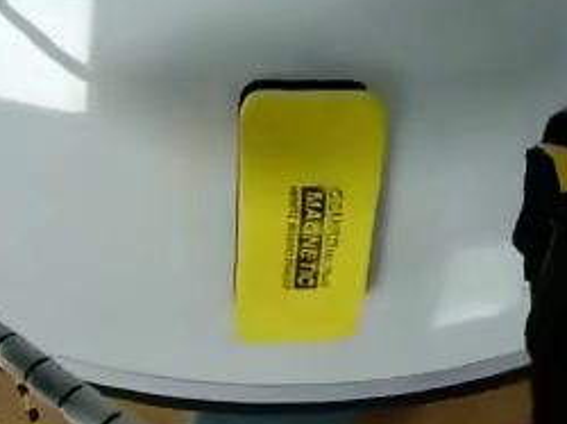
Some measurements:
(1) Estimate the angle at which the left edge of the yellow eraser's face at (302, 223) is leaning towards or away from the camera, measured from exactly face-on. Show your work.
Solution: Normal (right, down, forward): x=0.08, y=0.47, z=-0.88
Result: Towards by 8 degrees.
